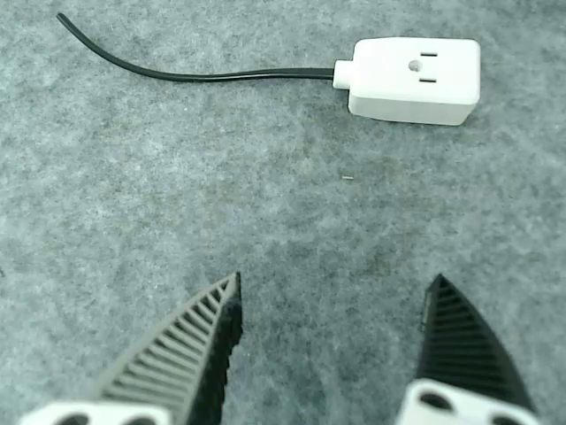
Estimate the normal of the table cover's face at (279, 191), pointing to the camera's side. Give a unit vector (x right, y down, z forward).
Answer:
[-0.01, -0.27, -0.96]
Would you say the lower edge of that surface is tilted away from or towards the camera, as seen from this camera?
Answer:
towards
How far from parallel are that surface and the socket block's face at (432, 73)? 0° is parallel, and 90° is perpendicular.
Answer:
5 degrees
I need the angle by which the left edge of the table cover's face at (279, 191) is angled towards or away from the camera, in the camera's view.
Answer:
1 degree away
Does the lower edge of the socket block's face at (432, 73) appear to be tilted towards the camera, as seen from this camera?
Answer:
yes
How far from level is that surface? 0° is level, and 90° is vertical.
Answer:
5 degrees
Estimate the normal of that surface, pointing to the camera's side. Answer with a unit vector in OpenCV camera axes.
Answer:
[-0.09, -0.25, -0.96]
